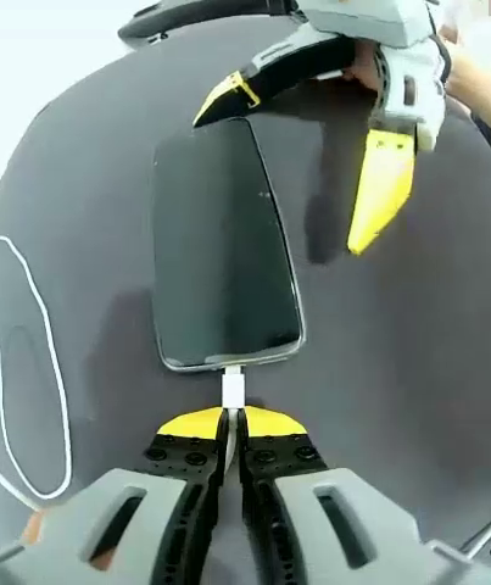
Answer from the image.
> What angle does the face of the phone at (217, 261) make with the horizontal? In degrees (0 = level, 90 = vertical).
1°
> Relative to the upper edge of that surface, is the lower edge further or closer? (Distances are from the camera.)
closer
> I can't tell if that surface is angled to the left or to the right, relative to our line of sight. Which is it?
left
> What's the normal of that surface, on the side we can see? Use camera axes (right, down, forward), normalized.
(-0.19, -0.25, -0.95)
